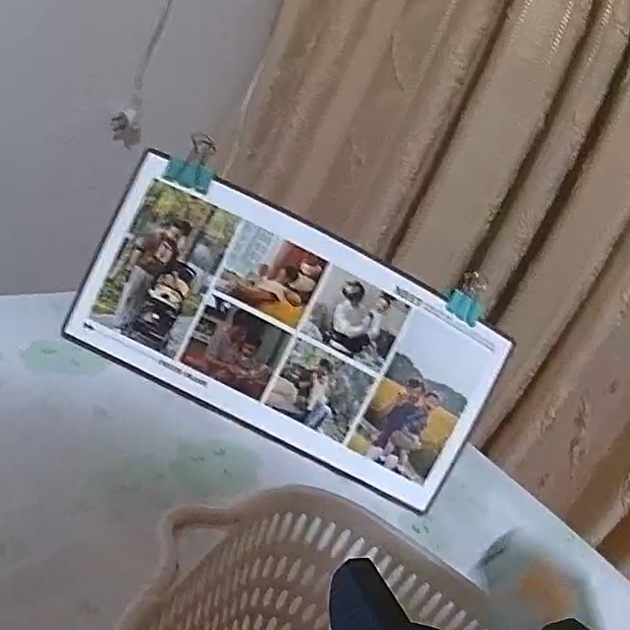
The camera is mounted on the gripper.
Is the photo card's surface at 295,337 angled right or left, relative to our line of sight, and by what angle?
Right by 6 degrees.
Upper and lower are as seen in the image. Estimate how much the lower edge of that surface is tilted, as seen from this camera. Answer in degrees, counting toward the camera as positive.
-3
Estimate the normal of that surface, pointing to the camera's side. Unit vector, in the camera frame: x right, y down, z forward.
(0.13, 0.02, -0.99)
